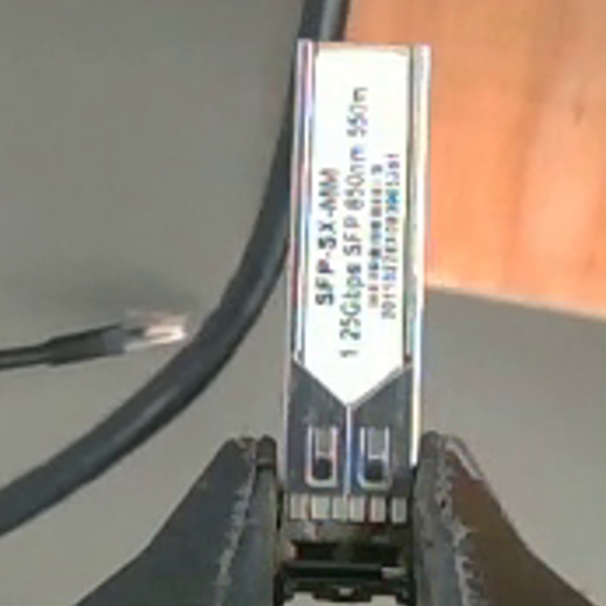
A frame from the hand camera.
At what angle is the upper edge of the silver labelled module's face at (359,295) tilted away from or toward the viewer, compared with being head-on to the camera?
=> 7 deg away from the viewer
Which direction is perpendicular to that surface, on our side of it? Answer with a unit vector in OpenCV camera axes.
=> (-0.02, -0.12, -0.99)
